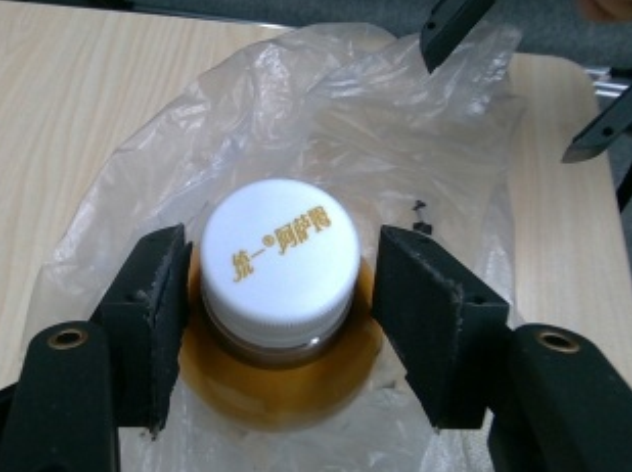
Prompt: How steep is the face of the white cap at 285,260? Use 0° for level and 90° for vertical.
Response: 6 degrees

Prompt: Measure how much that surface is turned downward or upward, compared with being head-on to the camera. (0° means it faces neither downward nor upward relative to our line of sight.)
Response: 17 degrees up

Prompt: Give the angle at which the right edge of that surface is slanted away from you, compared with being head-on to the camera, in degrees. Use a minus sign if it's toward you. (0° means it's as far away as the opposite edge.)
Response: 0

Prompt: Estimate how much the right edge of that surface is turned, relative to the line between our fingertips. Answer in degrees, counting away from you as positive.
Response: -5

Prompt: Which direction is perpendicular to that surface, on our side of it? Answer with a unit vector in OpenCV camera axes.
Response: x=0.07, y=-0.35, z=-0.94

